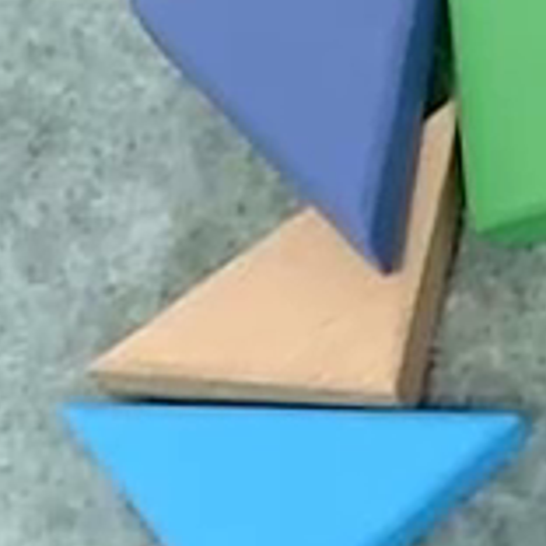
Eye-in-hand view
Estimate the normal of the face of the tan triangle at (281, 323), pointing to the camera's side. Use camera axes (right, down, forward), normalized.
x=-0.44, y=-0.49, z=-0.75
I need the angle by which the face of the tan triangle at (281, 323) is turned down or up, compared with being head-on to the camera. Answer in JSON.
{"direction": "up", "degrees": 31}
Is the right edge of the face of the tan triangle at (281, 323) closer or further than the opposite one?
closer
